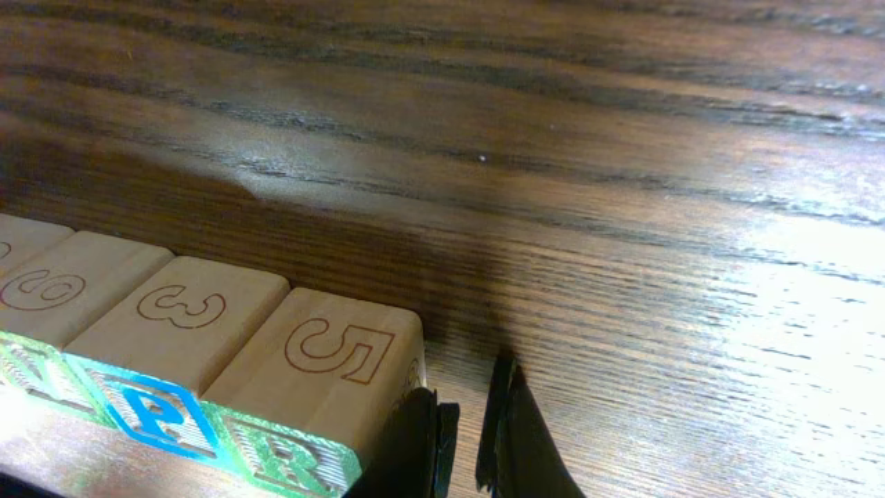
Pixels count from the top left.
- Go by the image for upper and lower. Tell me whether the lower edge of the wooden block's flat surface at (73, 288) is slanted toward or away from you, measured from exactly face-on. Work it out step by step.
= Normal (right, down, forward): x=-0.01, y=-0.78, z=-0.63
Result: toward
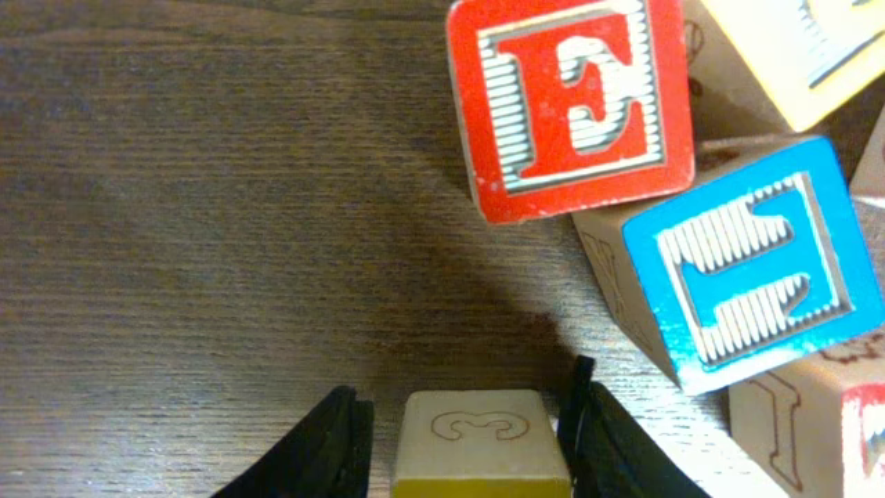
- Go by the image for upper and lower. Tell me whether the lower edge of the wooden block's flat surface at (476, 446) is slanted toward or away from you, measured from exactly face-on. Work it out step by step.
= Normal (right, down, forward): x=-0.04, y=-0.99, z=-0.17
Result: toward
